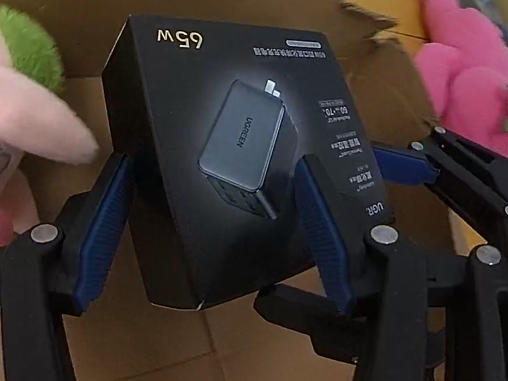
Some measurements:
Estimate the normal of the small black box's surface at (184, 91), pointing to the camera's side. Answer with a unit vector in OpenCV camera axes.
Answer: [0.59, -0.16, -0.79]
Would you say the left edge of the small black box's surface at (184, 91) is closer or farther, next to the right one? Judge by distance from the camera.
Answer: closer
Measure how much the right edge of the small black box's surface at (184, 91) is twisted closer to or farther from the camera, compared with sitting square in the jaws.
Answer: 29° farther from the camera
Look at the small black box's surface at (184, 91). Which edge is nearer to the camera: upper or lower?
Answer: the lower edge
